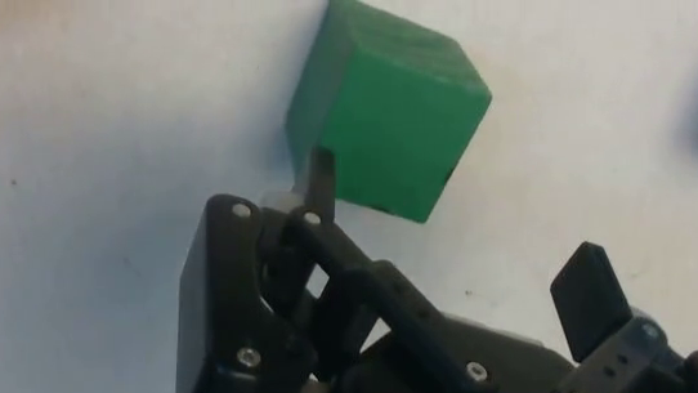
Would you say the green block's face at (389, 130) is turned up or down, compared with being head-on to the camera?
Down
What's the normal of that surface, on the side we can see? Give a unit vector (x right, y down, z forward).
(0.07, 0.54, -0.84)
